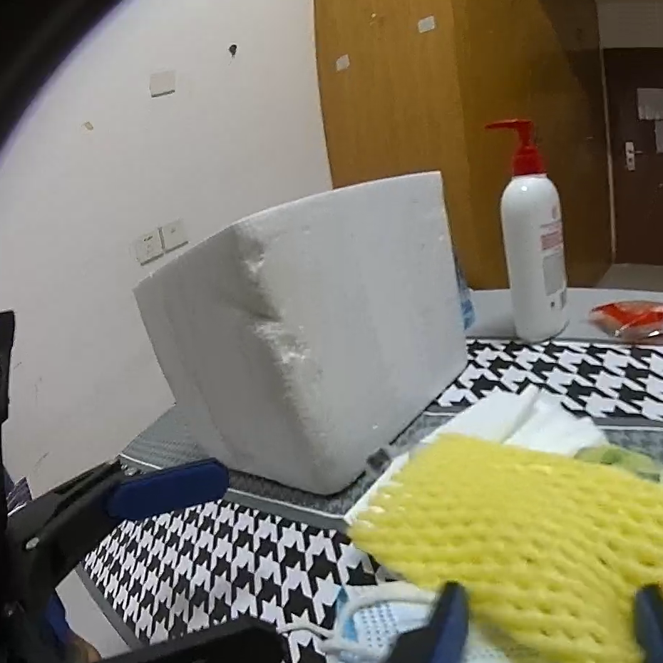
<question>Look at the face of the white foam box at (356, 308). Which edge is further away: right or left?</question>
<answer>right</answer>
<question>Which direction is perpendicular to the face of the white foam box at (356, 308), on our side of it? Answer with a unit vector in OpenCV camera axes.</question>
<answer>x=0.67, y=-0.03, z=-0.74</answer>
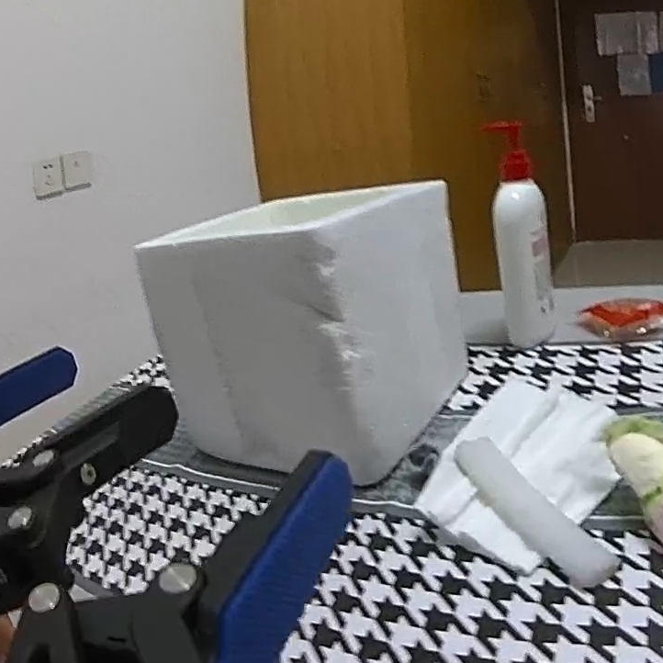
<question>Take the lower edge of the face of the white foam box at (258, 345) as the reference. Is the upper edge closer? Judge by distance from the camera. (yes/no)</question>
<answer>yes</answer>
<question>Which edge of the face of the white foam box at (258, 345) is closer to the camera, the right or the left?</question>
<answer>right</answer>
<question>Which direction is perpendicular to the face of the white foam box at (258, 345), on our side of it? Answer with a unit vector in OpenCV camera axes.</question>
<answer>x=-0.53, y=0.37, z=-0.76</answer>
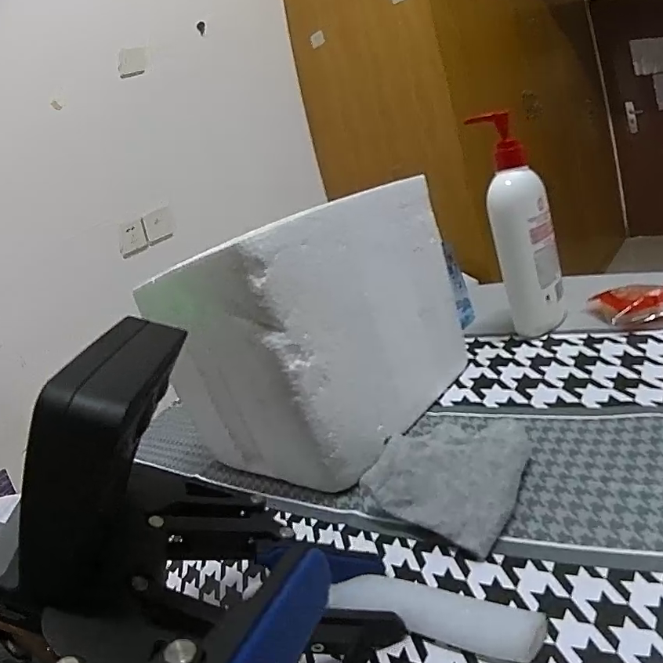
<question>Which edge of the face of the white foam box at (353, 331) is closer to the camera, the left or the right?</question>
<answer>left</answer>
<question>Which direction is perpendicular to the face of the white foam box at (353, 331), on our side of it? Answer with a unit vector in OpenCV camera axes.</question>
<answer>x=0.67, y=-0.04, z=-0.74</answer>
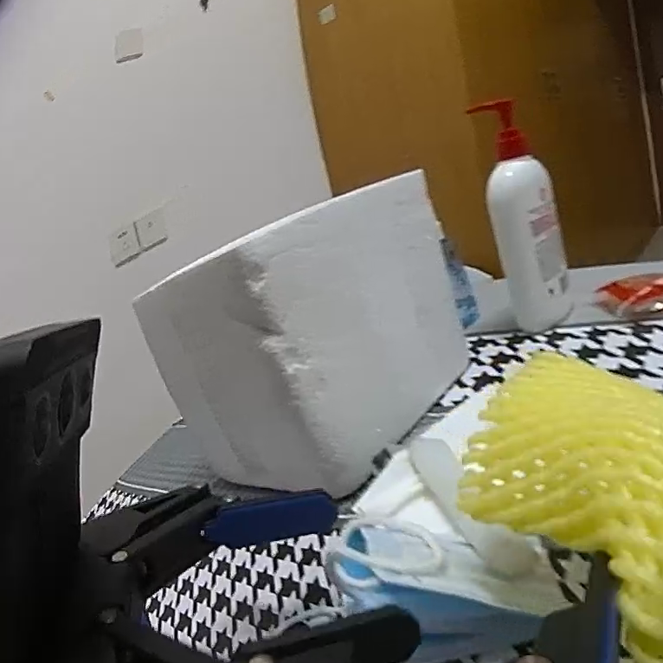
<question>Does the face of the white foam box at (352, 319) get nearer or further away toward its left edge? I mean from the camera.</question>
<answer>nearer</answer>
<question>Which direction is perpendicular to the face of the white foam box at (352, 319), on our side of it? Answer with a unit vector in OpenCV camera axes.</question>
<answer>x=0.66, y=-0.08, z=-0.74</answer>
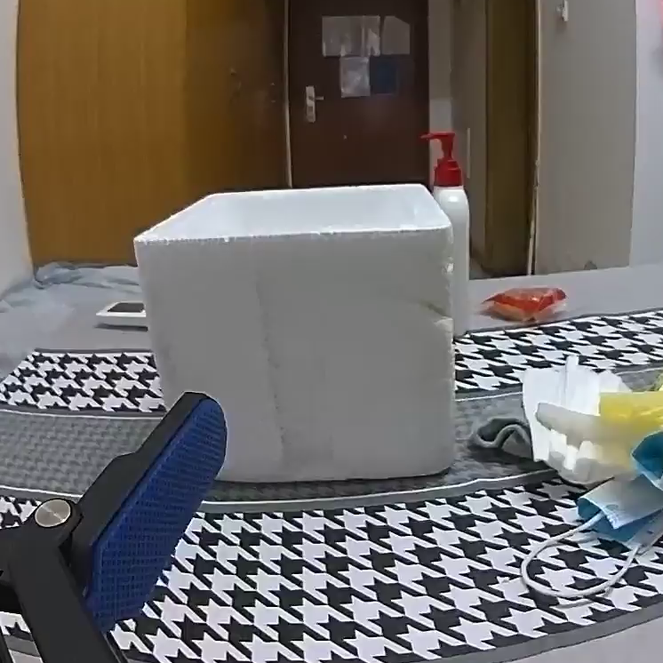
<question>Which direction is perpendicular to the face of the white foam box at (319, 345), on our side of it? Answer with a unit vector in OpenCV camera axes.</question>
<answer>x=-0.04, y=0.39, z=-0.92</answer>
